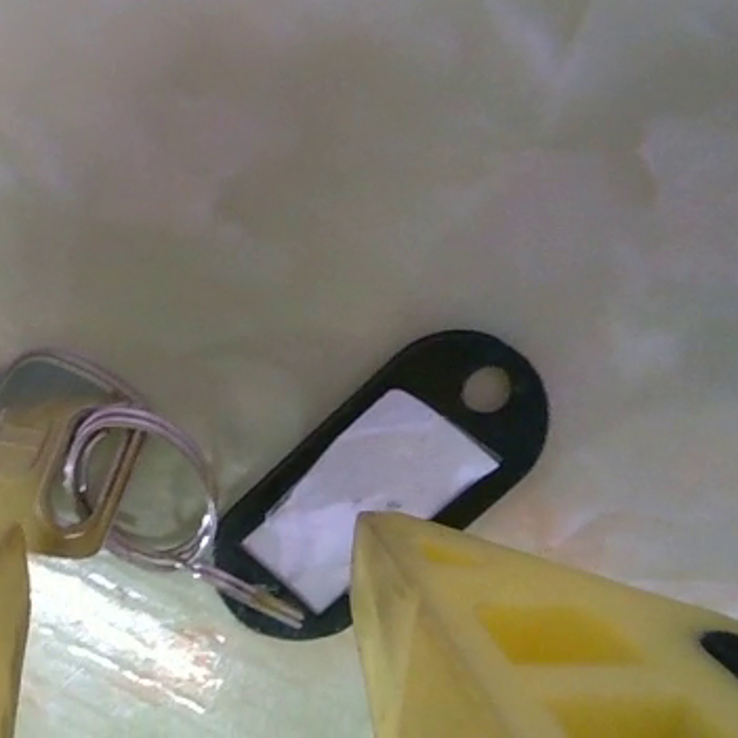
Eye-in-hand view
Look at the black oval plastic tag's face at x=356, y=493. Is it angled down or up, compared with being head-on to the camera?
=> Down.
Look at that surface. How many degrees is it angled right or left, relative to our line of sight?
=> 9 deg right.
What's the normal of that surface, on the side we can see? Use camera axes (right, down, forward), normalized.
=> (0.17, 0.34, -0.93)
